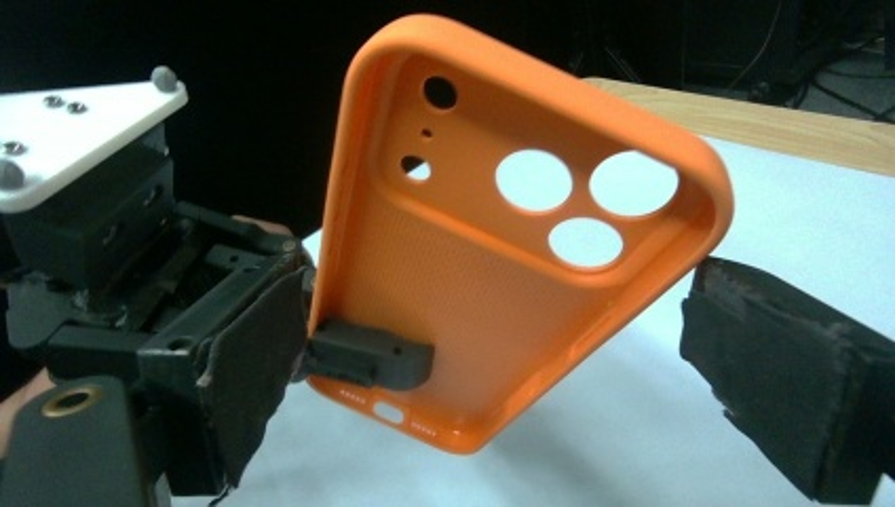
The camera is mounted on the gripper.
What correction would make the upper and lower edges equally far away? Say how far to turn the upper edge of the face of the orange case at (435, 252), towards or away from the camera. Turn it away from the camera by 41°
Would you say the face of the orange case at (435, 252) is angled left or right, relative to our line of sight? Left
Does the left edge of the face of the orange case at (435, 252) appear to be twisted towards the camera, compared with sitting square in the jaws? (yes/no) No
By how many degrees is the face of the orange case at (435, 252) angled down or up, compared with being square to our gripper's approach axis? Down by 23°
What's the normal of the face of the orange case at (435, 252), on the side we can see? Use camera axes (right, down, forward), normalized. [-0.29, 0.63, -0.72]
